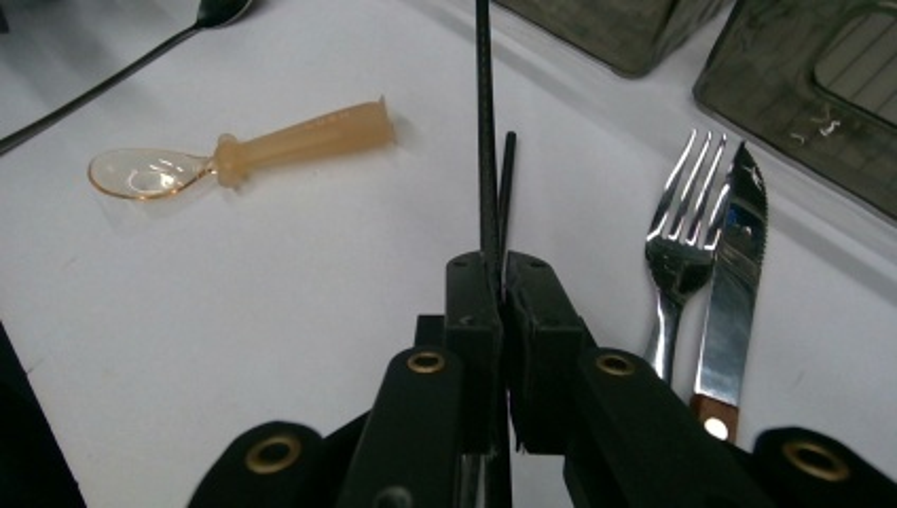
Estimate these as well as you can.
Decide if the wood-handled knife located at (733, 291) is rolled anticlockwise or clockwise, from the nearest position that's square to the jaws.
clockwise

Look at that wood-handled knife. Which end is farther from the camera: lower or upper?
upper

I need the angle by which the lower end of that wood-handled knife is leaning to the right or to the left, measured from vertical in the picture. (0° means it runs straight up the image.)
8 deg left

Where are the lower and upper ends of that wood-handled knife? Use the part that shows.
(713, 437) and (753, 144)

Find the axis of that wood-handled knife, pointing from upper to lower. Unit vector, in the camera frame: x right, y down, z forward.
[-0.38, 0.83, -0.42]

